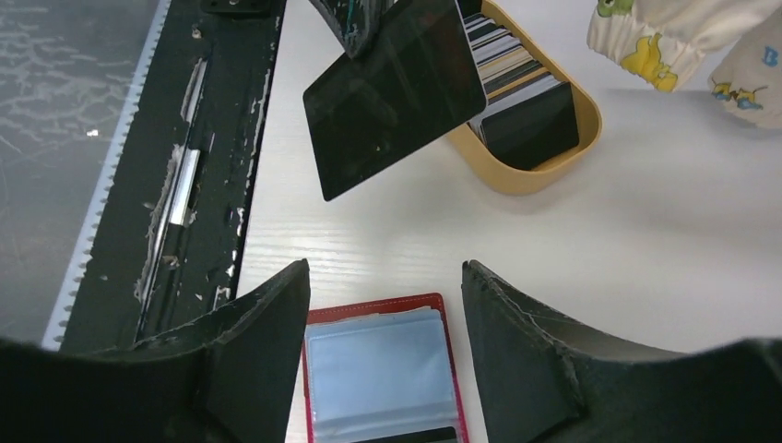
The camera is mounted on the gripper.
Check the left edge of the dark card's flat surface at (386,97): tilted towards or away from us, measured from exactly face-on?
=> away
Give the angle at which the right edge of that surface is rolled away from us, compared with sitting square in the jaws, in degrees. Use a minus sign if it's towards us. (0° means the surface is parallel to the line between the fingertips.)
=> -41
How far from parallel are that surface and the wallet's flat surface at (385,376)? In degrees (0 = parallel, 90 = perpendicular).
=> 44°
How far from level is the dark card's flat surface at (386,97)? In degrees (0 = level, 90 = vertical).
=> 45°
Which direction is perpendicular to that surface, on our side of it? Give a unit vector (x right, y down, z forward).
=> x=-0.65, y=-0.01, z=-0.76
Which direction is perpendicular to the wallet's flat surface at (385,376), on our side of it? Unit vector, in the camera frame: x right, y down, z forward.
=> x=0.00, y=-0.37, z=-0.93
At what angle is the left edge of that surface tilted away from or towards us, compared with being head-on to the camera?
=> away by 1°
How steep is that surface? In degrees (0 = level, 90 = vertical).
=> 1°
